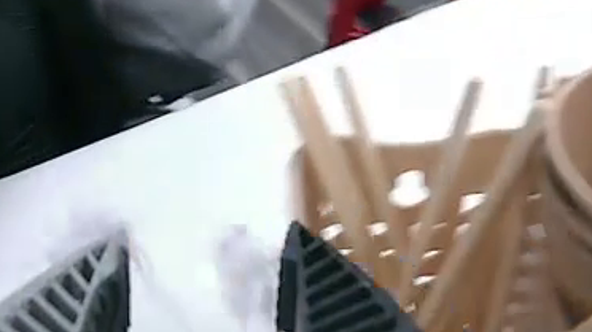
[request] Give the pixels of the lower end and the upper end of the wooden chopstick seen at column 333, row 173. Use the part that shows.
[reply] column 376, row 273 and column 292, row 77
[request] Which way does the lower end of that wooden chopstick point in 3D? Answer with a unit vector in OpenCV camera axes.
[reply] x=0.36, y=0.86, z=0.36
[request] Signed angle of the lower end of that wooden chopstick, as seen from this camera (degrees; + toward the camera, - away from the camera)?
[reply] -23
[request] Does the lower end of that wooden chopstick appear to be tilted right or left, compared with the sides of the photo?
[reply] Right.
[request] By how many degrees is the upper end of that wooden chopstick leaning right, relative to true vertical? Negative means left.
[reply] -19
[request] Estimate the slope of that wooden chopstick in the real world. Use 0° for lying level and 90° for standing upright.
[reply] 62°.
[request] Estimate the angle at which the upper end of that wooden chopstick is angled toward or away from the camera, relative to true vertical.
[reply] Away from the camera by 22°.
